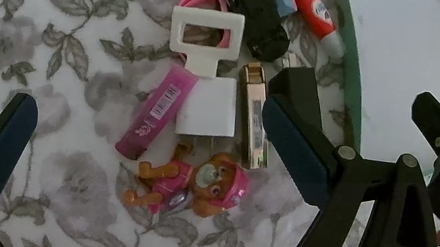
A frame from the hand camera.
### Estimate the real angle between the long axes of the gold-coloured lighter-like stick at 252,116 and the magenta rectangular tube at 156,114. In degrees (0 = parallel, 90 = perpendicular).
40 degrees.

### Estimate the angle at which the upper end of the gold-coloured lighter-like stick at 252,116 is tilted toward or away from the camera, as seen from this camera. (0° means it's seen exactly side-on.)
1 degree away from the camera.

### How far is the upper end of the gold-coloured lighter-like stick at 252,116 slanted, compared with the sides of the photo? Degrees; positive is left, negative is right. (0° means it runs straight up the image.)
1

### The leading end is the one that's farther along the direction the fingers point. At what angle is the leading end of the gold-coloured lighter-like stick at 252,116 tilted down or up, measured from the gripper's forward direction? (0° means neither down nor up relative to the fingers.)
53 degrees up.

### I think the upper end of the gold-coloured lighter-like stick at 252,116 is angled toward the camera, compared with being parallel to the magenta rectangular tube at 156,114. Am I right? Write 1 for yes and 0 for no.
0

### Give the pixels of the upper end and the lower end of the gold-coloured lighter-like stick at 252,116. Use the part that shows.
250,62 and 252,169

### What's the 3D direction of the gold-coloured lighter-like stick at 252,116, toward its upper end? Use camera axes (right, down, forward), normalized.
(-0.02, -1.00, -0.01)

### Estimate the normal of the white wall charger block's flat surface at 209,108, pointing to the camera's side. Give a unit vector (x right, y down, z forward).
(0.19, -0.02, -0.98)

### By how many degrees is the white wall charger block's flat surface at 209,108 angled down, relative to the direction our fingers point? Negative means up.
-39

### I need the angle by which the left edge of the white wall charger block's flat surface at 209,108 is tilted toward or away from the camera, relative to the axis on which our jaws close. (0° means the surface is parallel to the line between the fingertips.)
5 degrees away from the camera.

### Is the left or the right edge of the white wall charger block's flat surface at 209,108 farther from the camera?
The right edge.

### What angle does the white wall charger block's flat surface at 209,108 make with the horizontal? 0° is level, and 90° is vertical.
2 degrees.

